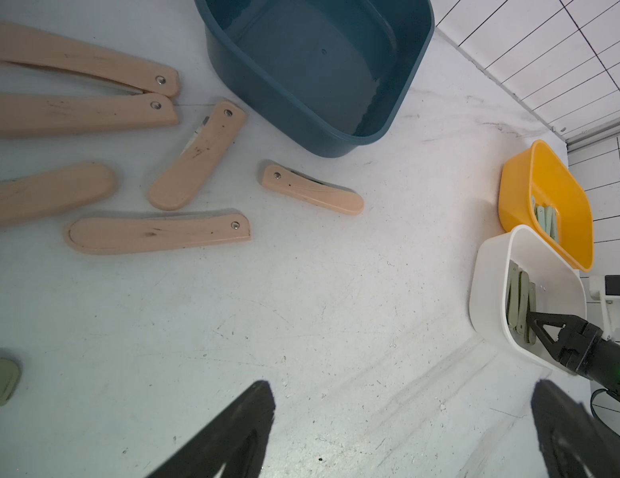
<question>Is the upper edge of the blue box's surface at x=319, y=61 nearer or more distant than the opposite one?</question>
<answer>more distant</answer>
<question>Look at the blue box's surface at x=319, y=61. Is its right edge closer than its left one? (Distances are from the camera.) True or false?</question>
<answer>false</answer>
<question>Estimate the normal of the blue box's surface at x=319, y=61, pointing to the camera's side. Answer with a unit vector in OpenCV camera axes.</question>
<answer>[0.32, -0.14, -0.94]</answer>
